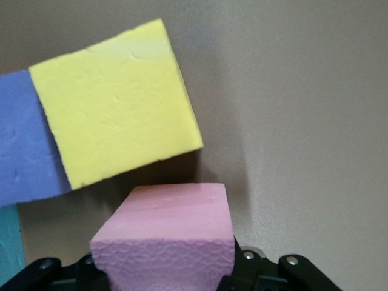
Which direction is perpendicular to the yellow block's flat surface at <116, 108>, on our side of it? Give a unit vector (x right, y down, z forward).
(-0.02, 0.05, -1.00)

